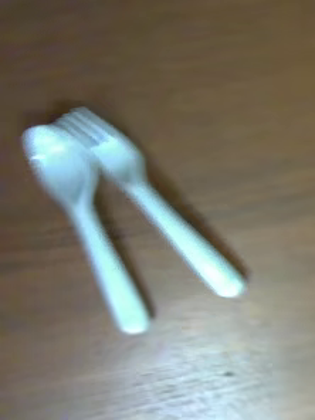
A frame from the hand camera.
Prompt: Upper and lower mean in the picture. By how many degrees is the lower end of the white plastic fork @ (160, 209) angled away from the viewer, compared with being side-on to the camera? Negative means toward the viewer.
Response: 2

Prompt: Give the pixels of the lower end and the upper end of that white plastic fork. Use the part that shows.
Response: (235, 296) and (74, 109)

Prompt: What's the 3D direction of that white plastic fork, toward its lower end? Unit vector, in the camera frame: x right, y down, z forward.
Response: x=0.60, y=0.80, z=0.03

